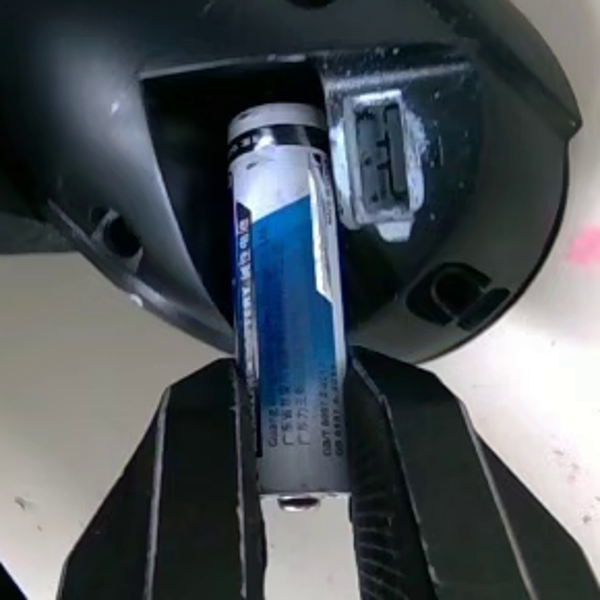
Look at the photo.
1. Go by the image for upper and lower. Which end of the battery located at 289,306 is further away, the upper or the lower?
upper
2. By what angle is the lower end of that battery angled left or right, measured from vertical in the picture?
right by 6 degrees
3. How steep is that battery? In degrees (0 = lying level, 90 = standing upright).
25 degrees
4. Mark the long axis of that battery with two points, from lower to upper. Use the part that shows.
311,507 and 266,104
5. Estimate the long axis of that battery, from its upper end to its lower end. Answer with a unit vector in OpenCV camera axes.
(0.11, 0.96, -0.27)
